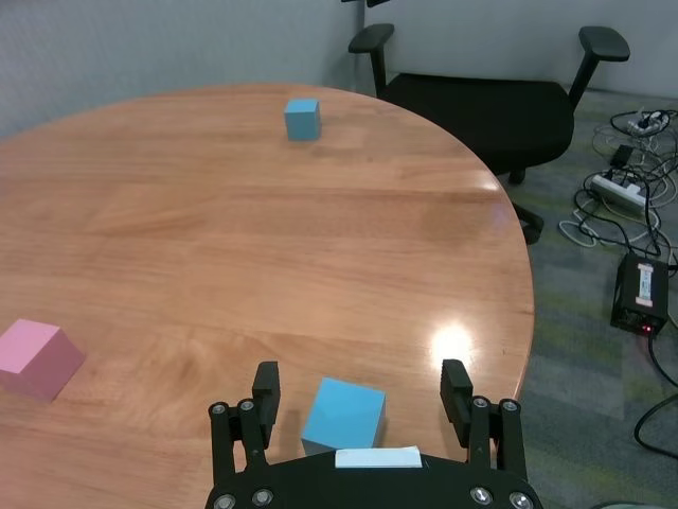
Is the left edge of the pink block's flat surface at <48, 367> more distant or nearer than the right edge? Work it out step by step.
Normal (right, down, forward): [0.96, 0.13, -0.23]
Result: Nearer.
